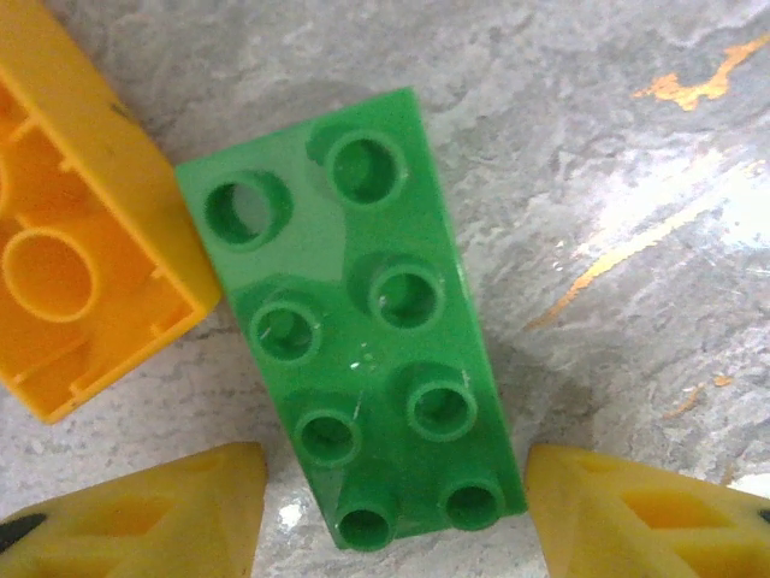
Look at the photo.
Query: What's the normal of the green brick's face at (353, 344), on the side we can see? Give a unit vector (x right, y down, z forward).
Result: (-0.08, 0.30, -0.95)
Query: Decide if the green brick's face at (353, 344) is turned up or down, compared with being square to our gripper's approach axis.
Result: Up.
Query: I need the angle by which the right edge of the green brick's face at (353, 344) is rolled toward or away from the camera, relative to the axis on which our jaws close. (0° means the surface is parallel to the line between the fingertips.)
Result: Toward by 3°.
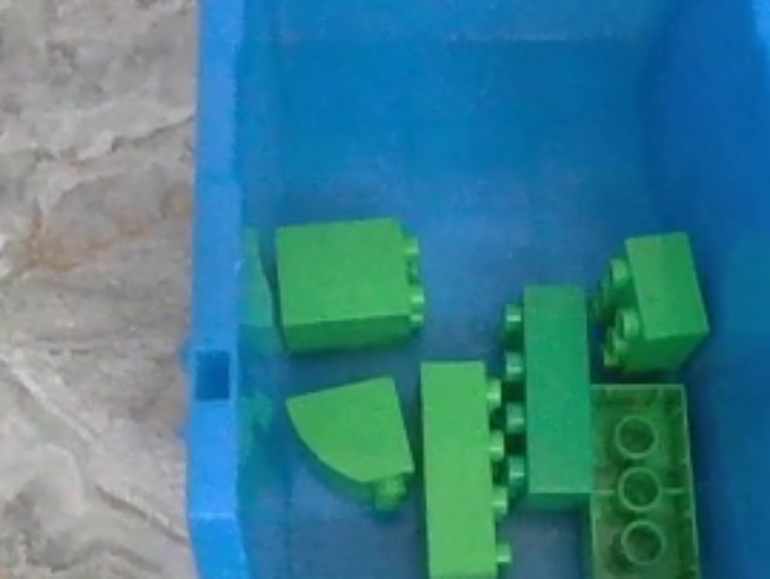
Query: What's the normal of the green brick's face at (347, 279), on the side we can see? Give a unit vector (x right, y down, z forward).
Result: (0.02, -0.37, -0.93)
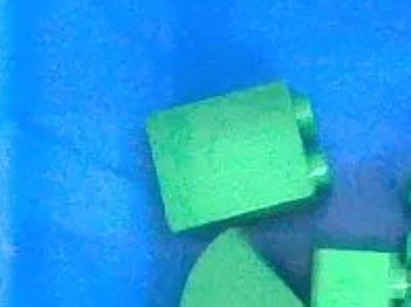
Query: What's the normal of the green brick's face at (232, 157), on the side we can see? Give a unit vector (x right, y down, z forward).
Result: (-0.16, -0.16, -0.97)
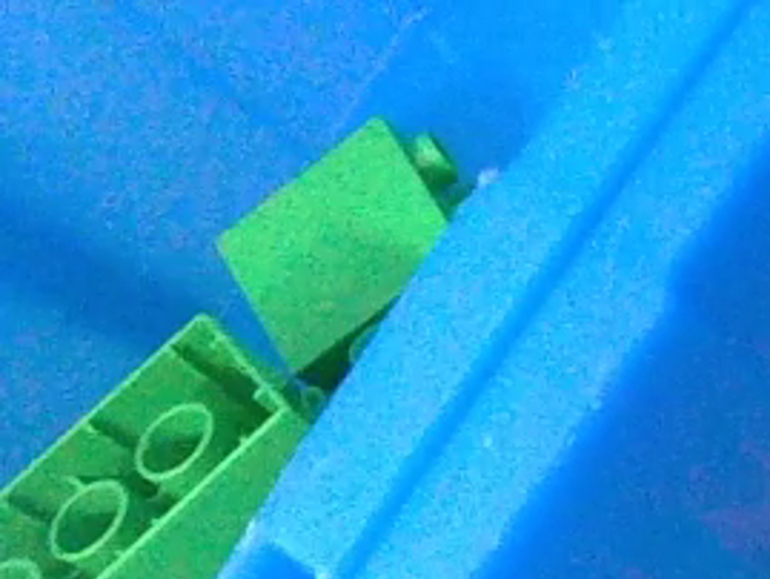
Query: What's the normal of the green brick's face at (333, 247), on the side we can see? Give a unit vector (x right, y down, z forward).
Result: (-0.54, -0.38, -0.75)
